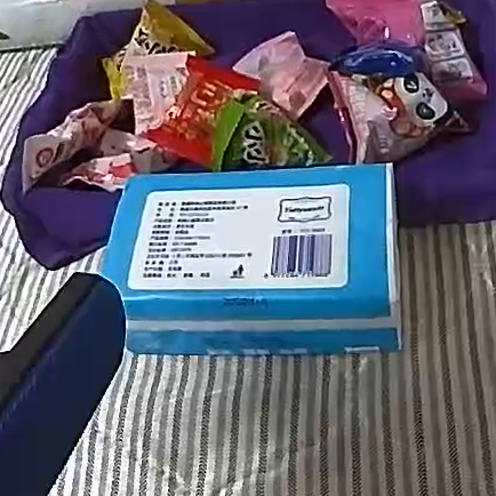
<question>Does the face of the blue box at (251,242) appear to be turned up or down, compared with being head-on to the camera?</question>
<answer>Up</answer>
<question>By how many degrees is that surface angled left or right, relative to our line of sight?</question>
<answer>Left by 16 degrees</answer>
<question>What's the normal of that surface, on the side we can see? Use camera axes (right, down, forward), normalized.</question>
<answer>[-0.23, -0.55, -0.80]</answer>
